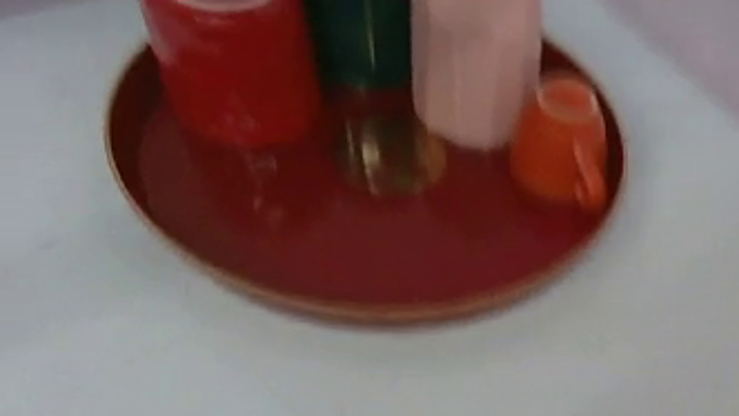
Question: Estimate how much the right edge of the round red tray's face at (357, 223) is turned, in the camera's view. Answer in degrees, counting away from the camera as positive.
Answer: -4

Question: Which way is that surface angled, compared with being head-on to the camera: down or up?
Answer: Up.

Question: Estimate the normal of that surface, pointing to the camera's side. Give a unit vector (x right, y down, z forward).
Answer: [-0.04, -0.71, -0.70]

